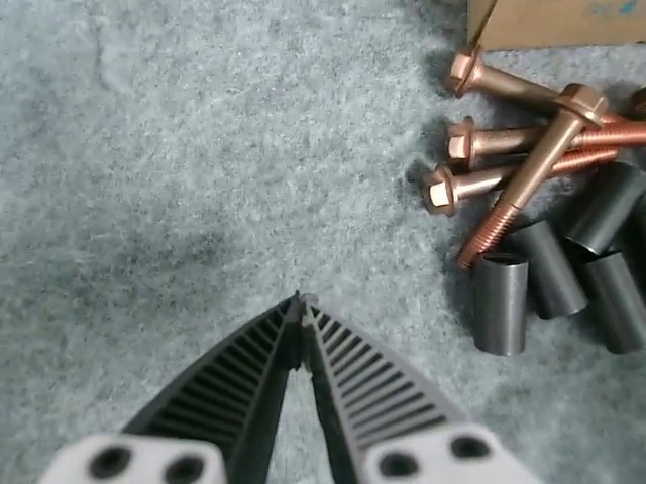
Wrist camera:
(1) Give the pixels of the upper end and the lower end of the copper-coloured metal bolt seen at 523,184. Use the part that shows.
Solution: 592,89 and 463,267
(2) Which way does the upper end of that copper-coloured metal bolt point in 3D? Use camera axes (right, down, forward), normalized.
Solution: (0.52, -0.82, -0.23)
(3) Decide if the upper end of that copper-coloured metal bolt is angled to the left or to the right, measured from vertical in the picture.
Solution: right
